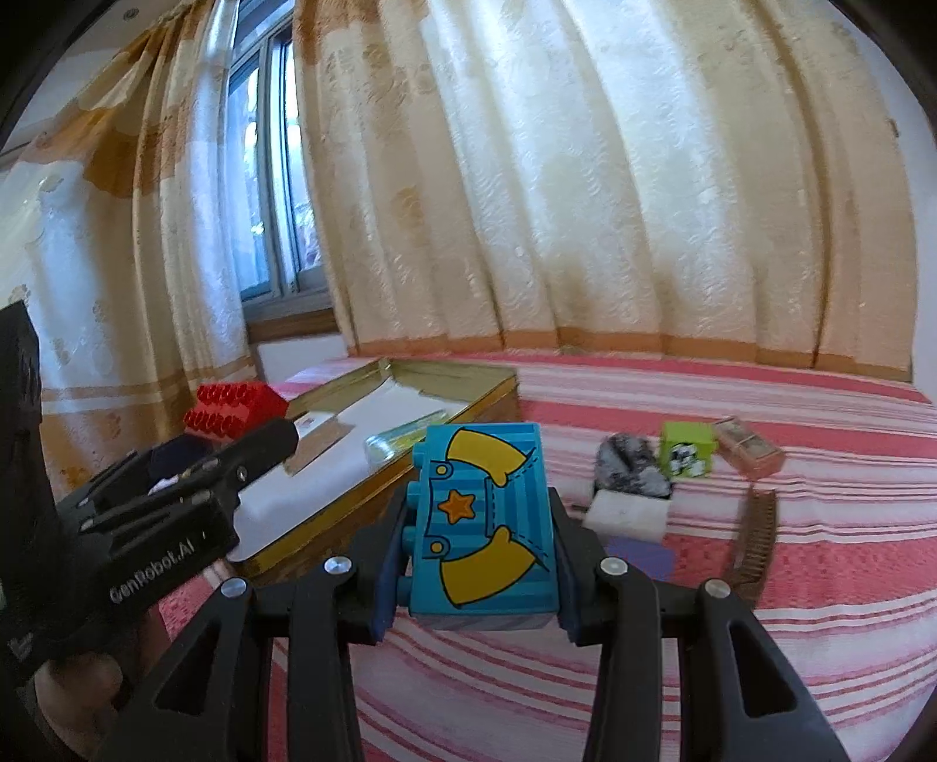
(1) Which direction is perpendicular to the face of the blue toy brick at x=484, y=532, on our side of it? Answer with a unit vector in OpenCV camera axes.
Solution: (-0.05, -0.74, -0.67)
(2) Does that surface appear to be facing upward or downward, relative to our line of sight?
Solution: Up.
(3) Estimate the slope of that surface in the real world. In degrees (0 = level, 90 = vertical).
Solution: 22 degrees.
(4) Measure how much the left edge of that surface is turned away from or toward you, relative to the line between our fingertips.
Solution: Away by 3 degrees.
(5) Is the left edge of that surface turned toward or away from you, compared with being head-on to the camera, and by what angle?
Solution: Away by 1 degree.
